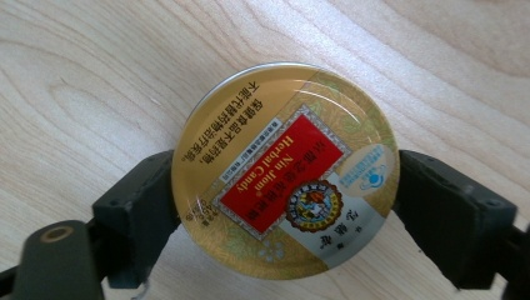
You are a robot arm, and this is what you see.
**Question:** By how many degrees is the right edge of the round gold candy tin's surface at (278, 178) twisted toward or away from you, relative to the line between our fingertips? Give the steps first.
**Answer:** Normal (right, down, forward): (0.04, 0.27, -0.96)
Line between the fingertips: (1.00, 0.01, 0.01)
Result: 2 deg away from me

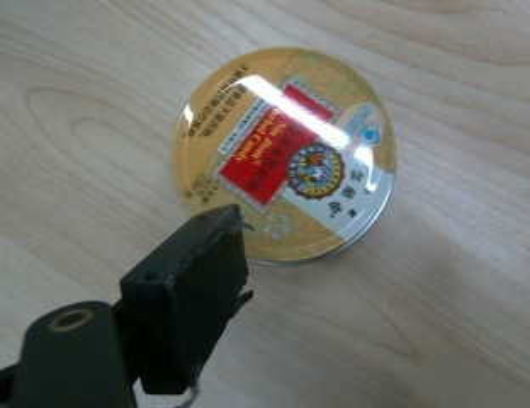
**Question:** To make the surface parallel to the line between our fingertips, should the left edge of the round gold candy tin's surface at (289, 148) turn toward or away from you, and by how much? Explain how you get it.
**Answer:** Normal (right, down, forward): (-0.22, -0.14, -0.97)
Line between the fingertips: (0.97, 0.01, -0.24)
Result: Turn it 1 deg away from me

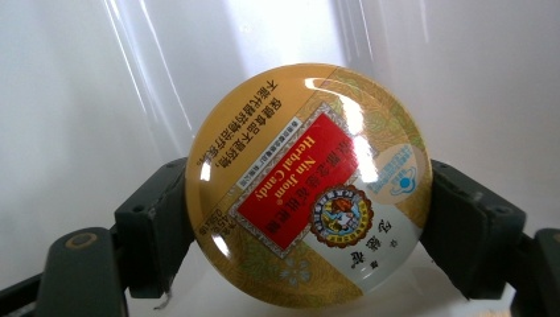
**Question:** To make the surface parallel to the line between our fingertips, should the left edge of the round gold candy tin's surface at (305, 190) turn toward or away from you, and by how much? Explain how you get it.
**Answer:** Normal (right, down, forward): (0.03, 0.14, -0.99)
Line between the fingertips: (1.00, 0.01, 0.01)
Result: Turn it 1 deg away from me

